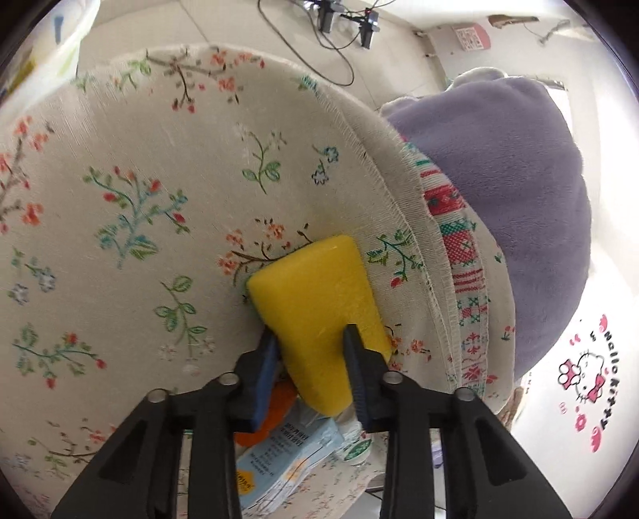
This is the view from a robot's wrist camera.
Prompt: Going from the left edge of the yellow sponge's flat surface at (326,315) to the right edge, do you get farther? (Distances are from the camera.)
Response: yes

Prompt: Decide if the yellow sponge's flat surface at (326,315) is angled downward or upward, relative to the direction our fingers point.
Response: up

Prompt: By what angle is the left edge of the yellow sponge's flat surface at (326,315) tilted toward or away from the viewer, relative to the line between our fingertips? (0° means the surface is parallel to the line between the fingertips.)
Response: toward by 31 deg

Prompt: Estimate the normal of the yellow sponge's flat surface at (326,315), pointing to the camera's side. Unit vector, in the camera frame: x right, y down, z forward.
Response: [0.56, 0.00, -0.83]

